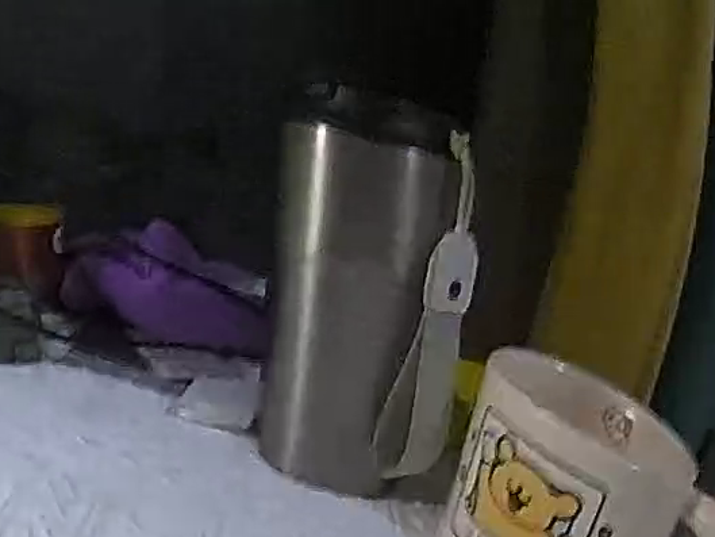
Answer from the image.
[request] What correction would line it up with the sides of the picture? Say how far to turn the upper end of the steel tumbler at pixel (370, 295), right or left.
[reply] Turn it 6 degrees left.
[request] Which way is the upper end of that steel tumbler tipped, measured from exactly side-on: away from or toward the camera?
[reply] Toward.
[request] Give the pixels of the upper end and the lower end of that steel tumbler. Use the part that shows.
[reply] (379, 95) and (340, 495)
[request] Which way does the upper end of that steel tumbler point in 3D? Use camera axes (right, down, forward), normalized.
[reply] (0.15, -0.97, -0.21)
